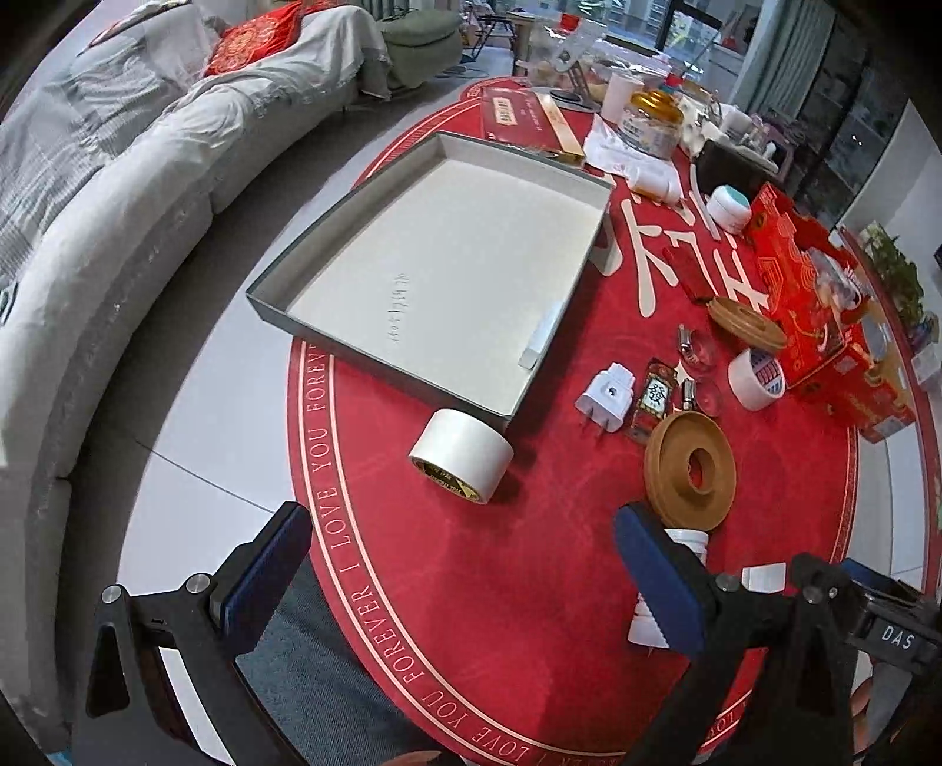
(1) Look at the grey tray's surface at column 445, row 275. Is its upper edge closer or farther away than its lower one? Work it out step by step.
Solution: Normal (right, down, forward): [0.07, -0.45, -0.89]
Result: farther away
